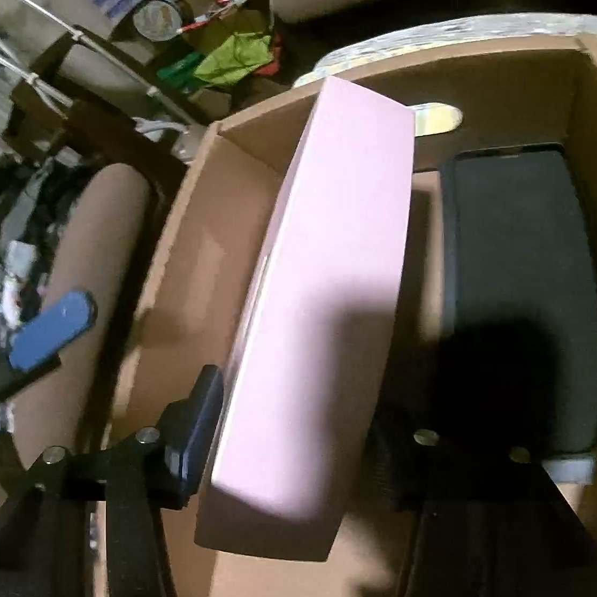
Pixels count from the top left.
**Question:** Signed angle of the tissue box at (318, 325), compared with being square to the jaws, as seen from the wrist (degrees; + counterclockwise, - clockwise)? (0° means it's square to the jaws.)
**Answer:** -16

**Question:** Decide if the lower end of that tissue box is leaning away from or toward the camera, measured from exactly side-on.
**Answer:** toward the camera

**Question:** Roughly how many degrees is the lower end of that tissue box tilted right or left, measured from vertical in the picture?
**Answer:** 13° left

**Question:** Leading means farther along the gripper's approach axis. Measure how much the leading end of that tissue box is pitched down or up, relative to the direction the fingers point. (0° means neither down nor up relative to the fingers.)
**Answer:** 60° up

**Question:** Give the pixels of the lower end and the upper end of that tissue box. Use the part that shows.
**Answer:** (252, 562) and (367, 83)

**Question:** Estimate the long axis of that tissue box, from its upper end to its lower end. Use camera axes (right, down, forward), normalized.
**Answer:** (-0.24, 0.94, -0.23)

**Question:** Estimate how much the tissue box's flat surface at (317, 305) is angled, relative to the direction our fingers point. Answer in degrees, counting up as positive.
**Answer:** 29

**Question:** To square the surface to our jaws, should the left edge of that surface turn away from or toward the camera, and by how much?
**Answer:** turn it 6° away from the camera

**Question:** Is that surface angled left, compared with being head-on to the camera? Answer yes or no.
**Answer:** no

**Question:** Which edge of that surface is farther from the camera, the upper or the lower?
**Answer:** the upper edge

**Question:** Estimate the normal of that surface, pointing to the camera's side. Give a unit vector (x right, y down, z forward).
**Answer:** (0.14, -0.21, -0.97)

